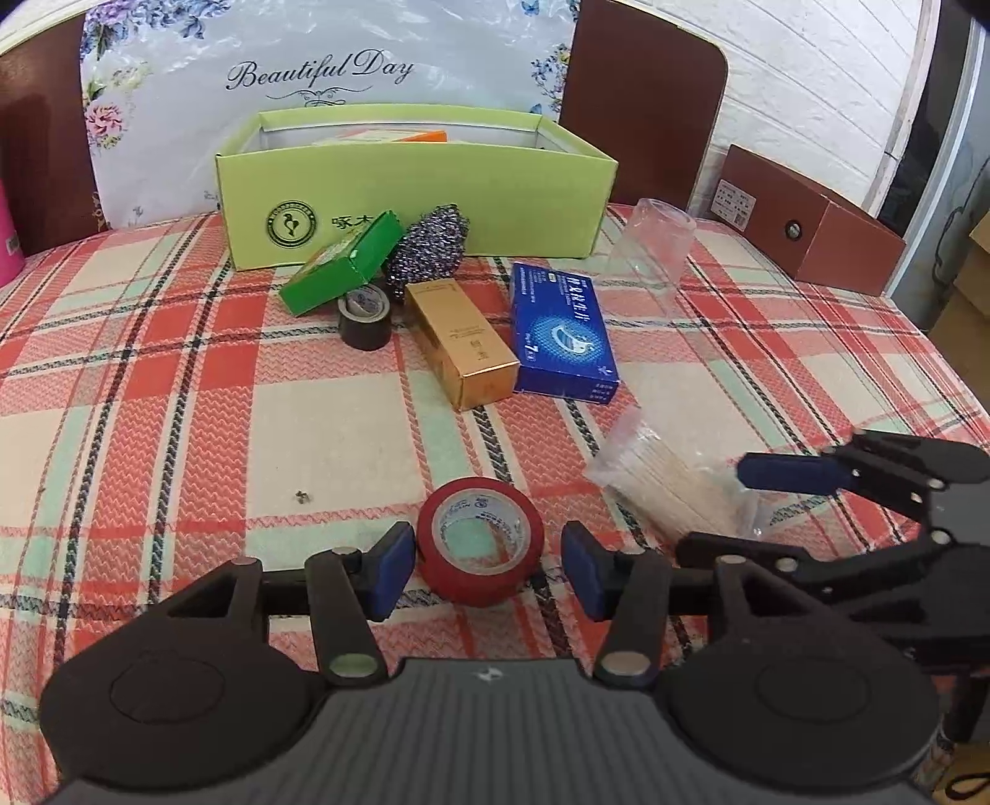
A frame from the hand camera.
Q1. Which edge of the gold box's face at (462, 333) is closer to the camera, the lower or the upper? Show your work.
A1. Normal (right, down, forward): [0.13, -0.67, -0.73]
Result: lower

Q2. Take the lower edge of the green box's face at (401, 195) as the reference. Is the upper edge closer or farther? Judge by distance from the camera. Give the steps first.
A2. Normal (right, down, forward): [0.26, 0.74, -0.62]
Result: closer

